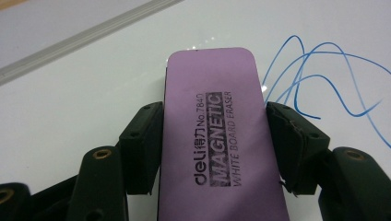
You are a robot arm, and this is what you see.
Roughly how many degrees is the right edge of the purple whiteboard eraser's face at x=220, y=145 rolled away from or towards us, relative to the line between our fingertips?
Towards us by 1 degree

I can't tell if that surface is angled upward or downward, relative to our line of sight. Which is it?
Upward

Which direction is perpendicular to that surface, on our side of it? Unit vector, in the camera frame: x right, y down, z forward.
(-0.02, -0.43, -0.90)

